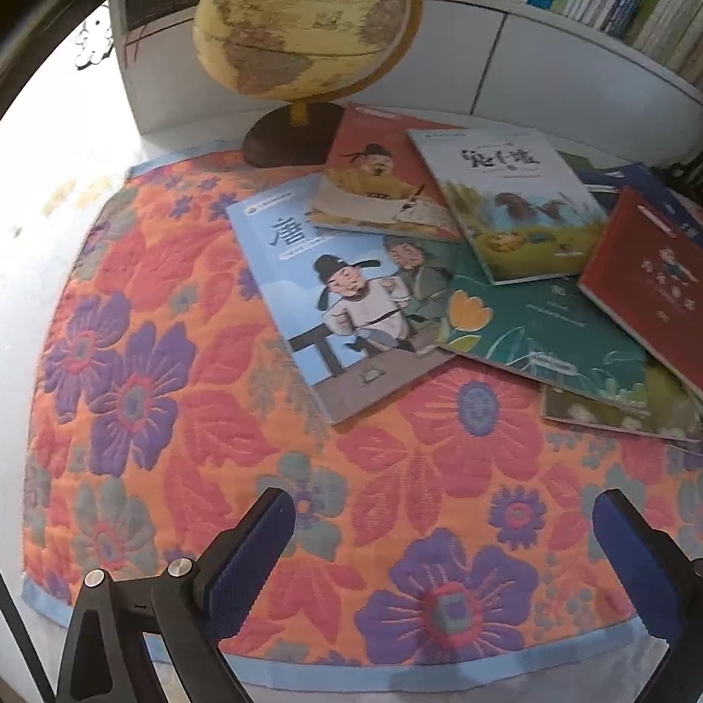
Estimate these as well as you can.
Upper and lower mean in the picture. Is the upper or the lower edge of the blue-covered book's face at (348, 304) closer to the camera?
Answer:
The lower edge.
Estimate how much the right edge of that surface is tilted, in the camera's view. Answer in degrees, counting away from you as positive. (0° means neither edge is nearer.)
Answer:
-2
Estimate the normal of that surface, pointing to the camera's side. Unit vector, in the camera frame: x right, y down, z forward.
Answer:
[-0.02, -0.40, -0.91]
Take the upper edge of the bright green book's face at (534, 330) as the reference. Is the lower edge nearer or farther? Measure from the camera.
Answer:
Nearer.
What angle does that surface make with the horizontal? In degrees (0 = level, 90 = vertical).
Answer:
2 deg.
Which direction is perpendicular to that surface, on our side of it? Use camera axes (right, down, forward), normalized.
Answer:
[-0.05, -0.43, -0.90]
